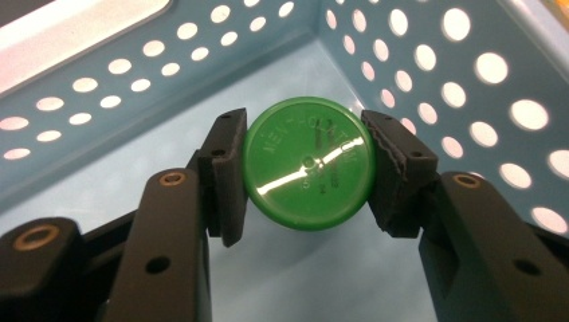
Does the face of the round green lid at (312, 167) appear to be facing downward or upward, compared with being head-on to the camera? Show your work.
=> Normal (right, down, forward): [0.08, -0.30, -0.95]
Result: up
